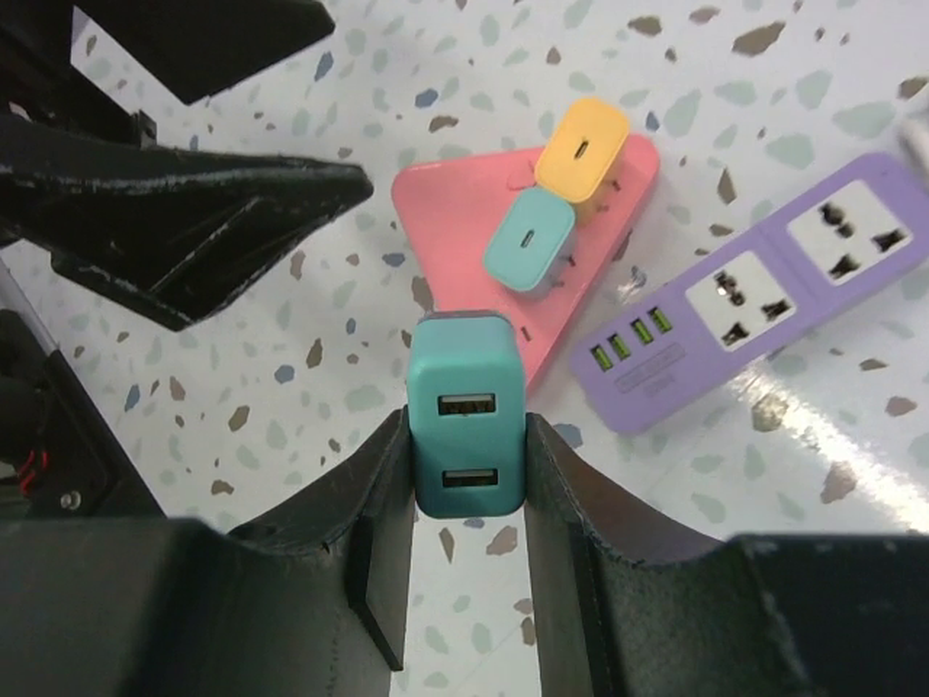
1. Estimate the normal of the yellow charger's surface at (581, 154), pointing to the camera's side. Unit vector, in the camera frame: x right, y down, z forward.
(-0.24, -0.06, -0.97)
